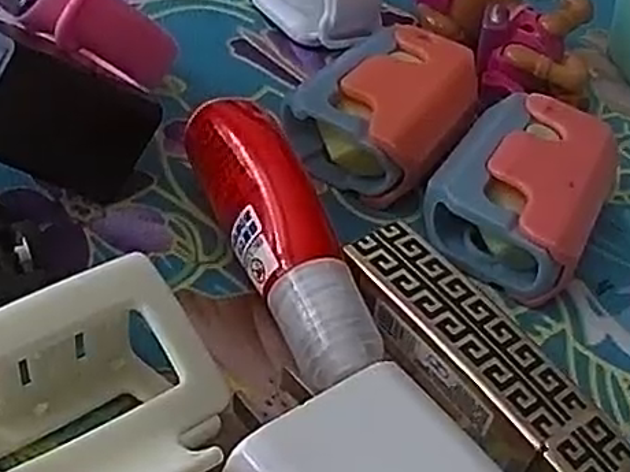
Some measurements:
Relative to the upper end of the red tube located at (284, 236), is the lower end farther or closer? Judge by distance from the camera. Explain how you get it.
Ends: lower (350, 376); upper (212, 100)
Axis, upper to lower (right, down, forward): [0.40, 0.78, -0.49]
Result: closer
